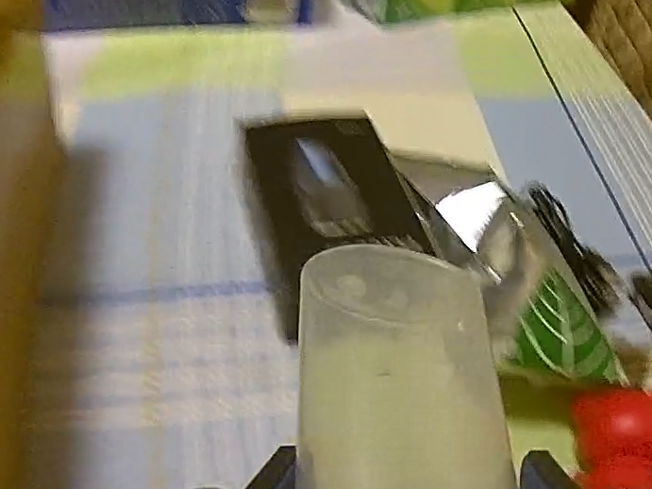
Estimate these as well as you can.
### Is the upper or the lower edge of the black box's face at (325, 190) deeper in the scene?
Upper

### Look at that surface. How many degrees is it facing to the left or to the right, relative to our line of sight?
9 degrees right

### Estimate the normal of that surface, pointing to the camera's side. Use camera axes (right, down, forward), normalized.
[0.11, -0.67, -0.73]

